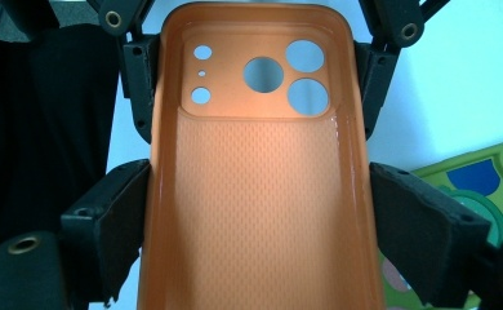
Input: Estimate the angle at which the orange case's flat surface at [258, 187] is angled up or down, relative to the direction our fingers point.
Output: Up by 33°
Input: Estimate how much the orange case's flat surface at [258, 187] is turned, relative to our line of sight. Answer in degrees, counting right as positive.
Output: 7
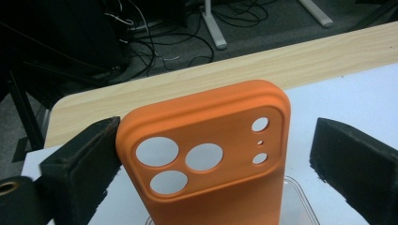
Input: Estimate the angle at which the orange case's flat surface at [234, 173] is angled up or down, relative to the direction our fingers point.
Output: Down by 12°
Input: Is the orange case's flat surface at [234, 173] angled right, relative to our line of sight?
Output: Yes
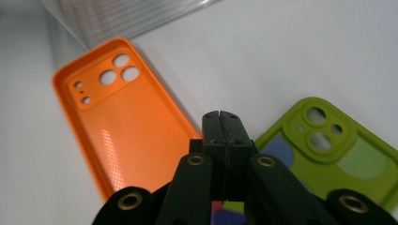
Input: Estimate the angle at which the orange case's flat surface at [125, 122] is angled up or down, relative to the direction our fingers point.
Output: Up by 41°
